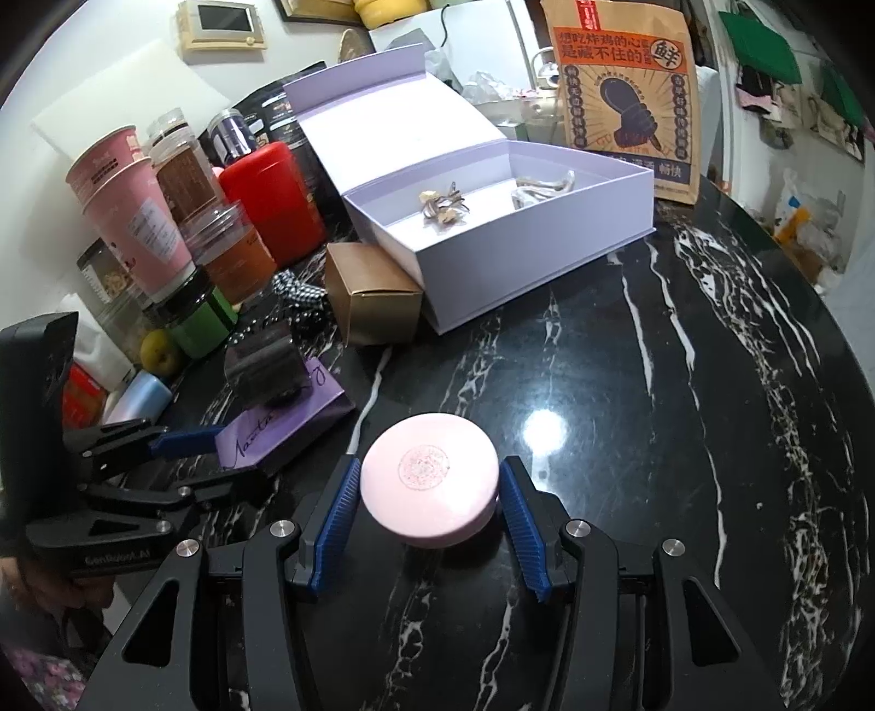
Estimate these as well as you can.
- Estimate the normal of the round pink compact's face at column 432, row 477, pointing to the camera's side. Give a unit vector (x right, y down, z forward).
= (-0.15, -0.72, -0.68)
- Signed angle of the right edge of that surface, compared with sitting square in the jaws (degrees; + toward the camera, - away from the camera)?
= 10
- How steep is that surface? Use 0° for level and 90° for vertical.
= 6 deg.
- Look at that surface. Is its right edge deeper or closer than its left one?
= Closer.
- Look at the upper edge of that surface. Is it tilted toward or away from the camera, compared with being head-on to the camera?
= Away from the camera.
